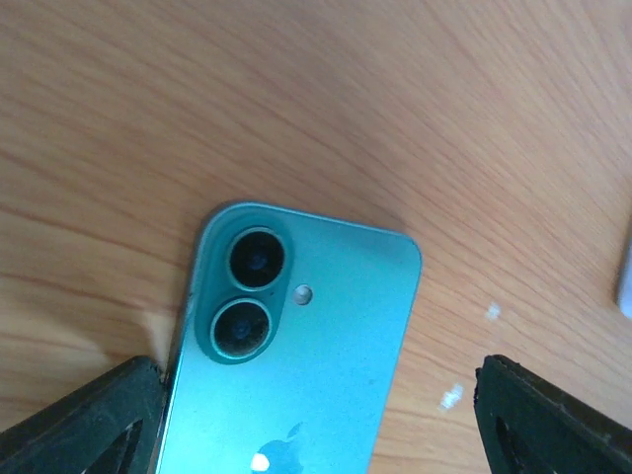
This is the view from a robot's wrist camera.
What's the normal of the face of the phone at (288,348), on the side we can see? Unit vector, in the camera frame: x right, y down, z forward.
[0.44, 0.17, -0.88]
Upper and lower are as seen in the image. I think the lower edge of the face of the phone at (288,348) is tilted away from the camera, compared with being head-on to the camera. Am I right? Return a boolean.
true
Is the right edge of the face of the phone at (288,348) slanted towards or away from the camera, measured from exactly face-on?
away
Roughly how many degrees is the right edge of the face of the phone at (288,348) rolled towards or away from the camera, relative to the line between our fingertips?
27° away
